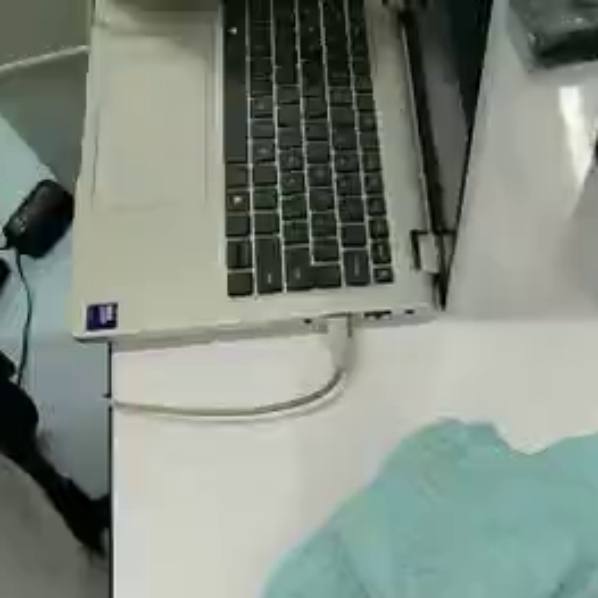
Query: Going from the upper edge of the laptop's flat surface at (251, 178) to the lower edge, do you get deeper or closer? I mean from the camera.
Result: Closer
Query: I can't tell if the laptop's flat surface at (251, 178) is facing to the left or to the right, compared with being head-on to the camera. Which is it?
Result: Left
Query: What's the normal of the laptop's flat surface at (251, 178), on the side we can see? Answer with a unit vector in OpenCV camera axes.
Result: x=-0.20, y=-0.60, z=-0.77
